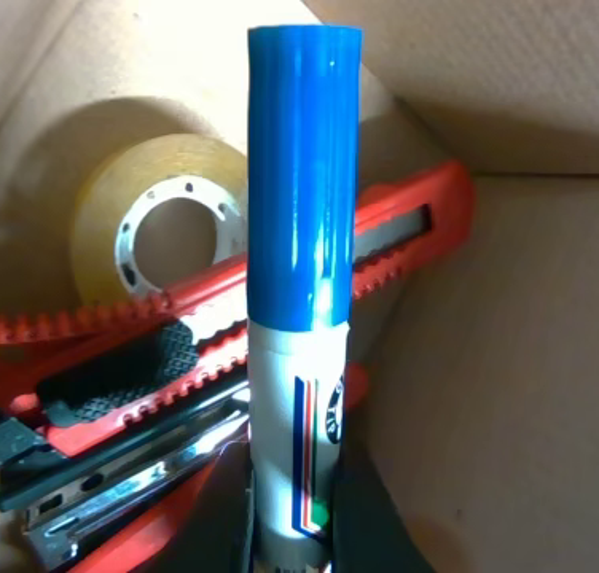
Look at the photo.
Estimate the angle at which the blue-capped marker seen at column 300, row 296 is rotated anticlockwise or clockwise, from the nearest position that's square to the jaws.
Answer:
1 degree anticlockwise.
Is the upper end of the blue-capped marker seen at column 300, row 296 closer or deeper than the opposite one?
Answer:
Closer.
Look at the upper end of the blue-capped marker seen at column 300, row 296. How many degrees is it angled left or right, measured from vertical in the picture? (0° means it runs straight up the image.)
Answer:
0 degrees.
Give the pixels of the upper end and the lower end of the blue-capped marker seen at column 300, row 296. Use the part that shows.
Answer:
column 302, row 26 and column 297, row 571
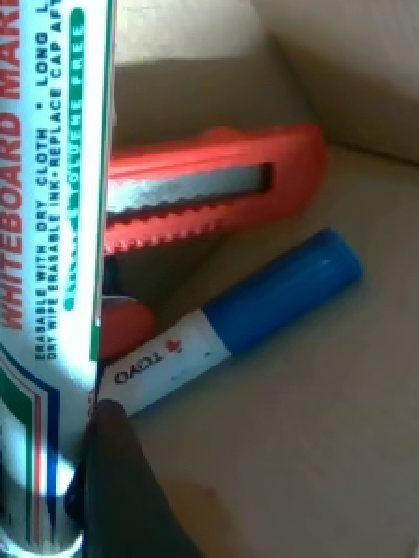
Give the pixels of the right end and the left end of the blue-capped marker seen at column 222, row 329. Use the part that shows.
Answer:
column 352, row 251 and column 100, row 401
